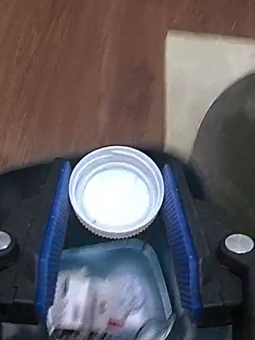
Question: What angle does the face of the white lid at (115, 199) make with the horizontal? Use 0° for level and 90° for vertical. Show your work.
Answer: Normal (right, down, forward): (0.12, -0.32, -0.94)
Up: (0.05, -0.43, -0.90)
Result: 8°

